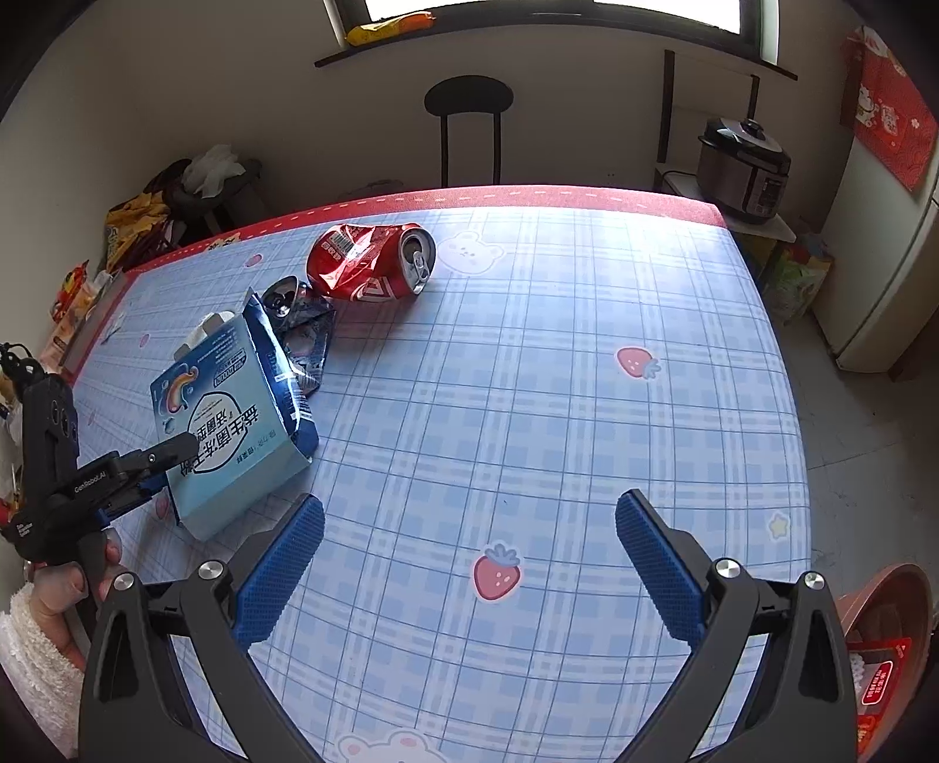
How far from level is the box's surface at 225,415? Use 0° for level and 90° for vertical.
9 deg
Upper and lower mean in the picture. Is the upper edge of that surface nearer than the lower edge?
no
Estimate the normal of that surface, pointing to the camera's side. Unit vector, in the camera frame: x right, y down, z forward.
x=-0.07, y=-0.42, z=-0.90
